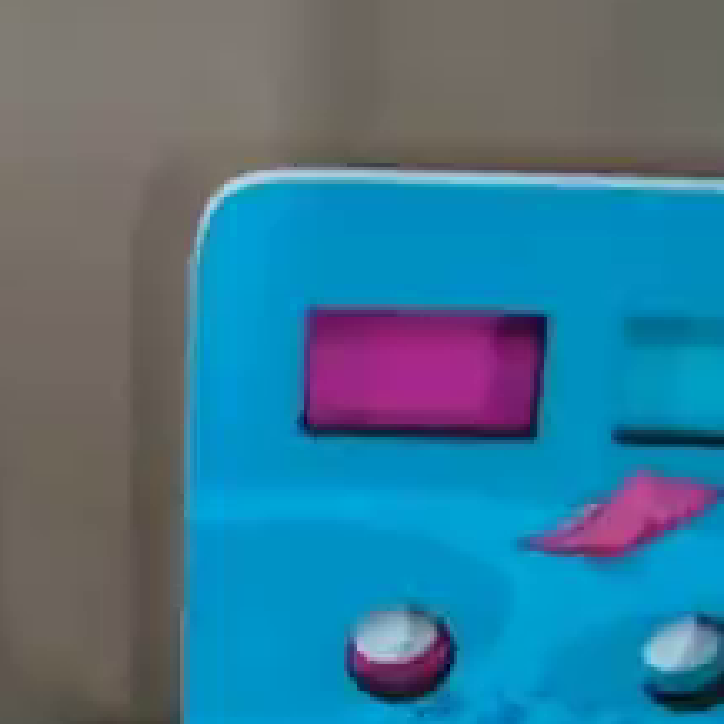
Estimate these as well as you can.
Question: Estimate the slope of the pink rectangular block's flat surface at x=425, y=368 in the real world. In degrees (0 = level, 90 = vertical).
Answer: 2 degrees

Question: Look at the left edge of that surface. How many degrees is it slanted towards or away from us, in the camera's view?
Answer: Towards by 10 degrees

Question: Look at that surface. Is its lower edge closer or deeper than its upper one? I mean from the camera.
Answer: Deeper

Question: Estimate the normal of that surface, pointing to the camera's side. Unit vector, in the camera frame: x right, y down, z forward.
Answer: [0.12, 0.26, -0.96]

